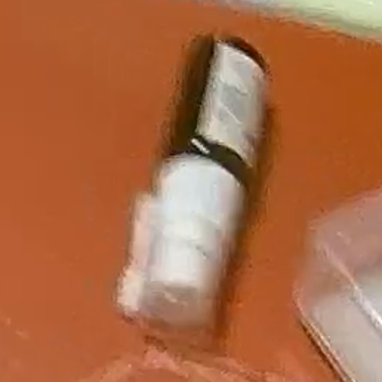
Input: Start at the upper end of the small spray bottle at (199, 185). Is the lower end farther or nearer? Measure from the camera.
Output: Nearer
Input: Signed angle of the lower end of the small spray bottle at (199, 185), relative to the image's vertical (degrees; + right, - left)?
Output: -17
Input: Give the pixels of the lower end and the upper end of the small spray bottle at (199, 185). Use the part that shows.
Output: (153, 329) and (241, 41)
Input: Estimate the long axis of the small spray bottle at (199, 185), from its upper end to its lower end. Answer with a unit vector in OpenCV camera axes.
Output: x=-0.26, y=0.79, z=-0.55
